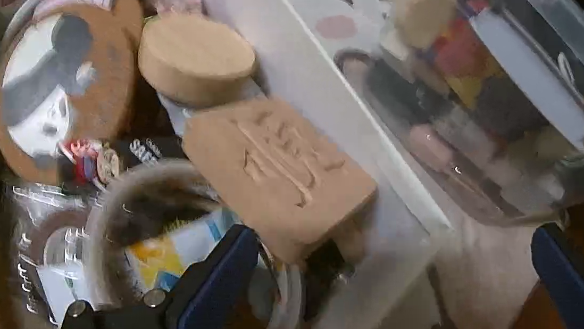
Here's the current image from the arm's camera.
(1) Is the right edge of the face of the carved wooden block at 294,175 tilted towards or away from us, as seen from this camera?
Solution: Away from us
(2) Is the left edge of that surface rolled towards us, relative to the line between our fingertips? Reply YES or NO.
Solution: YES
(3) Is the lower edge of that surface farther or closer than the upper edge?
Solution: Closer
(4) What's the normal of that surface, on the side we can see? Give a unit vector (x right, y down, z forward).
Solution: (0.32, -0.52, -0.79)
